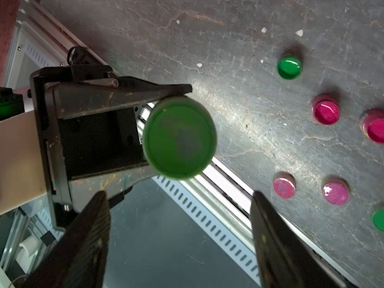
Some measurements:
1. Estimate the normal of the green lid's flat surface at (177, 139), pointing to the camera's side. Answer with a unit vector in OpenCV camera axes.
[0.03, 0.20, -0.98]
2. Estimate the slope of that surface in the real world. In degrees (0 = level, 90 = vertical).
27 deg.
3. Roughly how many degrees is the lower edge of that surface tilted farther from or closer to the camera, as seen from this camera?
11 deg farther.
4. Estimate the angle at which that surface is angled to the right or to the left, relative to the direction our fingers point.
1 deg left.
